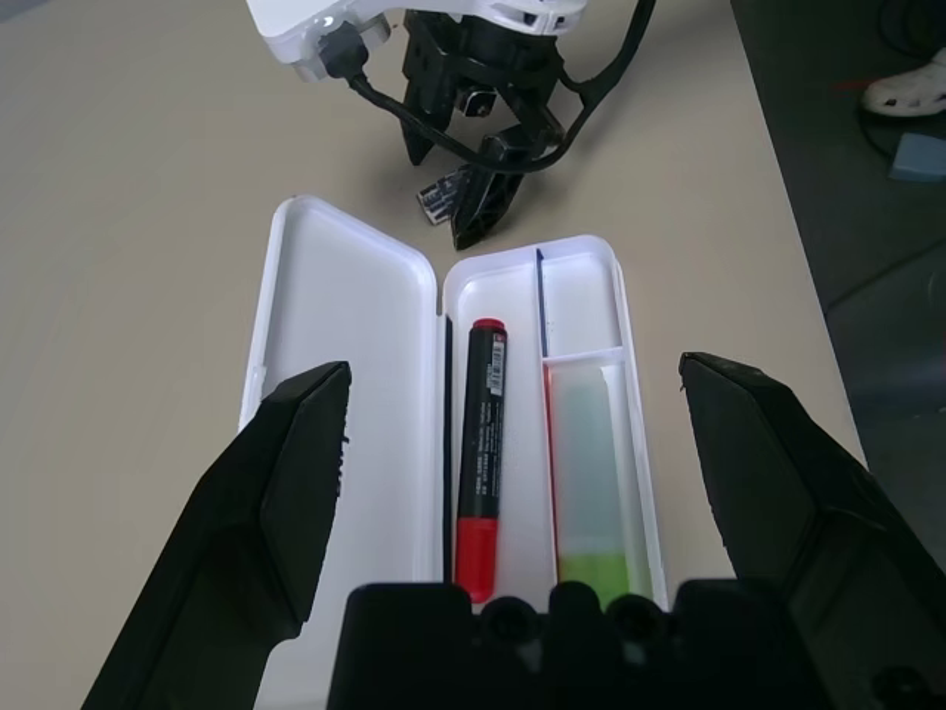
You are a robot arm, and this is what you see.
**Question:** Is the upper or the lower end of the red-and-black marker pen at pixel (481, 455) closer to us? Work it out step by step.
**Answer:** Ends: upper (488, 318); lower (473, 602)
Axis, lower to upper (right, down, forward): (0.06, -0.92, 0.40)
Result: The lower end.

